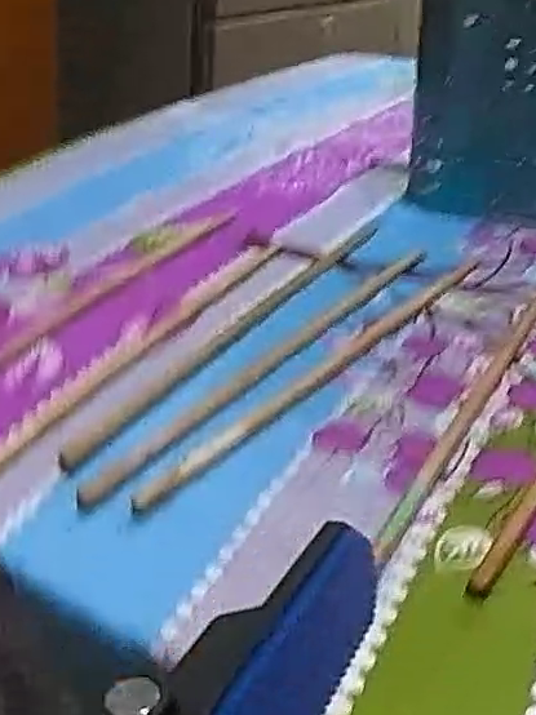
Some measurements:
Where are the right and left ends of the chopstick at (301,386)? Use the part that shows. (476,265) and (134,513)
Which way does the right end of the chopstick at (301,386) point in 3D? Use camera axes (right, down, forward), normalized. x=0.68, y=-0.42, z=0.60
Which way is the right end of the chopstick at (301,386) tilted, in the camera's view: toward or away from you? Away.
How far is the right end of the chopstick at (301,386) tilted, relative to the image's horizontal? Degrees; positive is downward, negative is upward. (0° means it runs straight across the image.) -36
